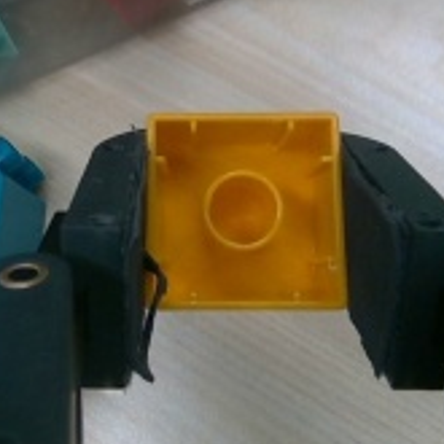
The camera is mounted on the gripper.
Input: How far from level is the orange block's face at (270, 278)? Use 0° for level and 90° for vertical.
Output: 5 degrees.
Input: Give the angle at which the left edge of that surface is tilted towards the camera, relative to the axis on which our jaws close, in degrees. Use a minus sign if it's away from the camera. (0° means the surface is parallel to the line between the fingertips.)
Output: -3
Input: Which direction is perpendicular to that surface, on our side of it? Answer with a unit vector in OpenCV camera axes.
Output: (0.02, -0.17, -0.99)
